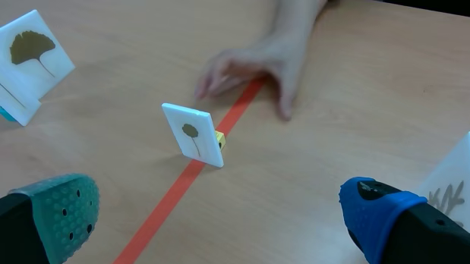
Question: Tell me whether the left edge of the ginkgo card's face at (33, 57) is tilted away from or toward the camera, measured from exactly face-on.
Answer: toward

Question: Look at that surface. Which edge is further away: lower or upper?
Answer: lower

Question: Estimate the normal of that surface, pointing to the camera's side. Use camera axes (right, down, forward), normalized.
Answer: x=0.87, y=0.33, z=-0.37

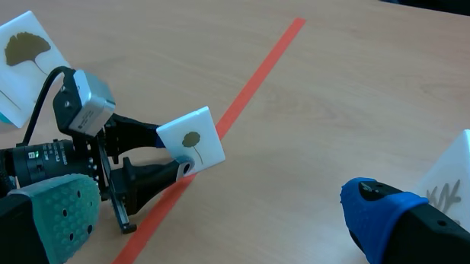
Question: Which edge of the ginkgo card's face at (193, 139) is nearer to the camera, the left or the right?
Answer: left

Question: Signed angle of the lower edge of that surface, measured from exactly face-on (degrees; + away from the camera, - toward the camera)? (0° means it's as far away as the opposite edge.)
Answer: 38

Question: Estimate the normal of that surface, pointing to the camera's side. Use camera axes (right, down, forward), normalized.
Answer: x=0.30, y=0.59, z=-0.75

